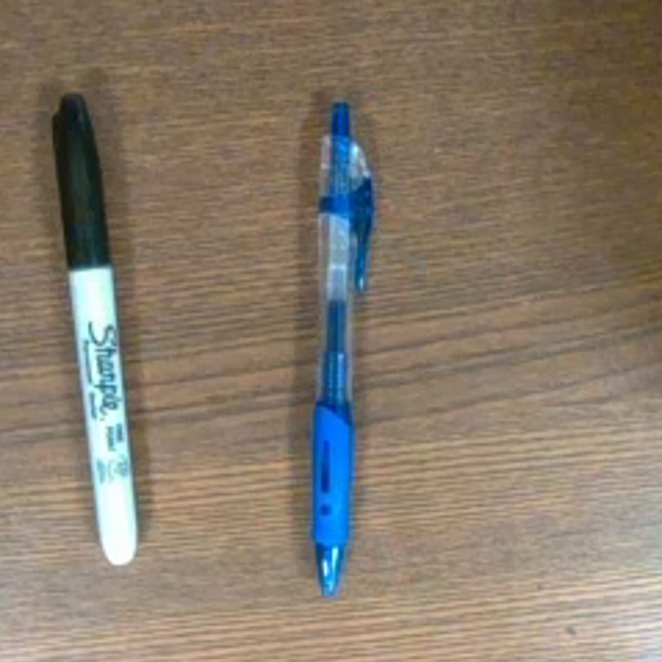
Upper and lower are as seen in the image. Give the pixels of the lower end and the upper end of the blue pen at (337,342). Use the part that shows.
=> (326,594) and (348,104)
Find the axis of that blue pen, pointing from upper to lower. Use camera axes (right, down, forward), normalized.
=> (-0.05, 1.00, 0.04)
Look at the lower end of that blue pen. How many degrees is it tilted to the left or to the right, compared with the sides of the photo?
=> 3 degrees left
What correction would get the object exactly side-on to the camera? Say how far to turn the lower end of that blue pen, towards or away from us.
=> turn it 3 degrees towards us
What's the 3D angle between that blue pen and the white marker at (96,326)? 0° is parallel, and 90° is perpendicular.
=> 9 degrees
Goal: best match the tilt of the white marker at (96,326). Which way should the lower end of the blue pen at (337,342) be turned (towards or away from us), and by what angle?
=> turn it 3 degrees away from us
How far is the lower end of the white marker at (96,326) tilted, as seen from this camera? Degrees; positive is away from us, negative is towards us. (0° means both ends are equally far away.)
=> 3
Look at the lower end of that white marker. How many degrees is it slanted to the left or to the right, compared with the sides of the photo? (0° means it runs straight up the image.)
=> 6 degrees right
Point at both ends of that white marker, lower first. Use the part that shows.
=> (122,564) and (71,95)
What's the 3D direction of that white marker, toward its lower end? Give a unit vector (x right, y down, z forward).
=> (0.11, 0.99, 0.09)
